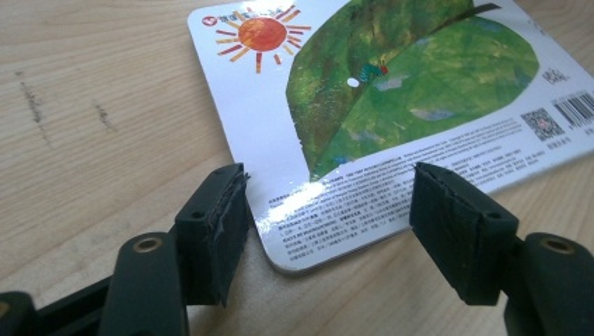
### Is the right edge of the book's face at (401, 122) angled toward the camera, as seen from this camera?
no

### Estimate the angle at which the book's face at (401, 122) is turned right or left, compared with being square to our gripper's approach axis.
right by 11 deg

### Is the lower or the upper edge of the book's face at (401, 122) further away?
upper

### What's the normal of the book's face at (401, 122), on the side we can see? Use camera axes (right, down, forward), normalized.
x=0.14, y=-0.38, z=-0.91

